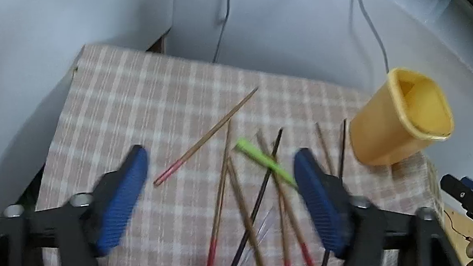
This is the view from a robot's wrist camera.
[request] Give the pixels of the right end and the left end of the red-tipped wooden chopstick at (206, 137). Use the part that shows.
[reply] (257, 87) and (154, 185)
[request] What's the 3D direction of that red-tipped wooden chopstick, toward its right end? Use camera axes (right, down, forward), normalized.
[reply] [0.61, -0.64, 0.47]
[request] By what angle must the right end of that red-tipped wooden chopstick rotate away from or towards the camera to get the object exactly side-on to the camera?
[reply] turn it 25 degrees towards the camera
